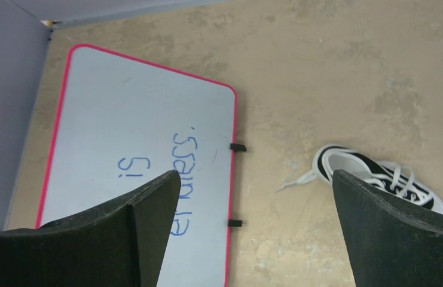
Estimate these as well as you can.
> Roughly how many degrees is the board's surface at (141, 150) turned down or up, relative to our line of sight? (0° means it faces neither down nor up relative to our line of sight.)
7 degrees up
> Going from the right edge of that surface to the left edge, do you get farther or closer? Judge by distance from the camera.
closer
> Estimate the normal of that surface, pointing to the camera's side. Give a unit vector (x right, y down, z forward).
[0.45, -0.15, -0.88]
